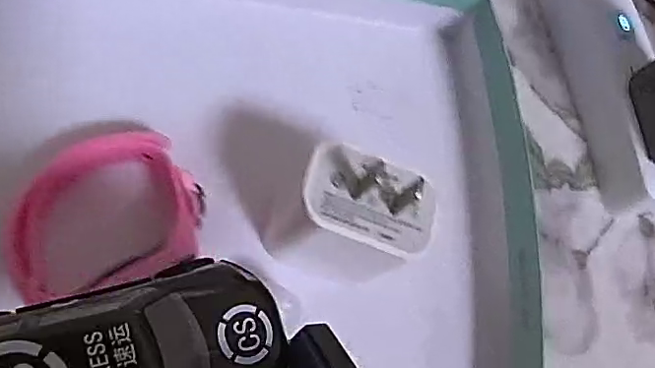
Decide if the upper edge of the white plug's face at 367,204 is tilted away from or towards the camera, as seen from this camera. Away from the camera
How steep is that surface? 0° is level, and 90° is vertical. 3 degrees
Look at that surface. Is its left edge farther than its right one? No
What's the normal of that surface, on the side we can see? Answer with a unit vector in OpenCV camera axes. (0.33, -0.28, -0.90)
